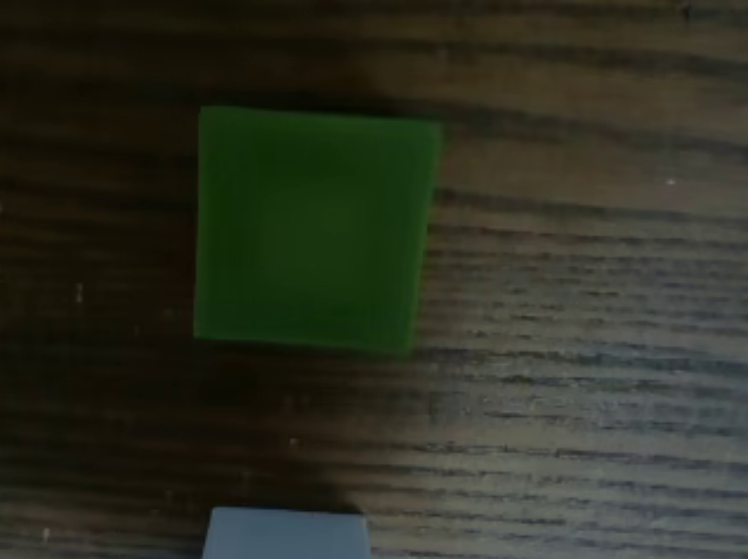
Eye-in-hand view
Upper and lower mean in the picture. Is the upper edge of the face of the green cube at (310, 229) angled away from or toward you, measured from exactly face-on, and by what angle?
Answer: toward me by 7 degrees
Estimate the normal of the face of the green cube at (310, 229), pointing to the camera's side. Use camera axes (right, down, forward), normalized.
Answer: [0.11, 0.18, -0.98]
